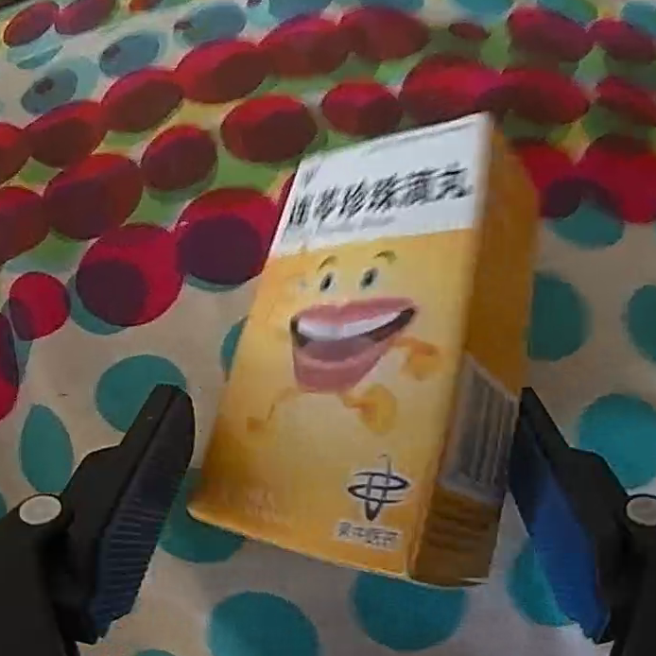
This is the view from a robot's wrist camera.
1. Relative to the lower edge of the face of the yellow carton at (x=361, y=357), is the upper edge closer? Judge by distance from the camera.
No.
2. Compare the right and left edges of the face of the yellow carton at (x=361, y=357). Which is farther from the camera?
The left edge.
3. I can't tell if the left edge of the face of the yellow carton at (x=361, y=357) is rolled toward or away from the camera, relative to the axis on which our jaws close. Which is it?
Away from the camera.
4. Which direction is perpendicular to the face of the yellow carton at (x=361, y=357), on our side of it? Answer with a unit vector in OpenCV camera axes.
x=-0.56, y=-0.32, z=-0.76
